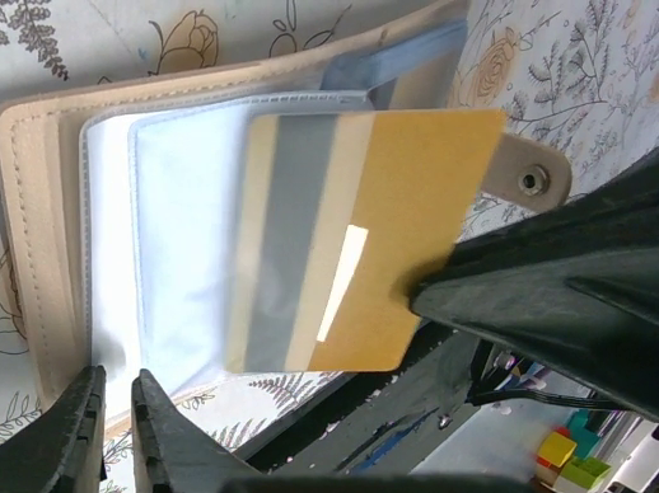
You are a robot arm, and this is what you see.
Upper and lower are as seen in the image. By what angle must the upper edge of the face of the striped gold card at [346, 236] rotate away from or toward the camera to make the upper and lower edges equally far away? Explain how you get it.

Normal (right, down, forward): (0.15, 0.56, -0.82)
Result: Turn it 34 degrees away from the camera.

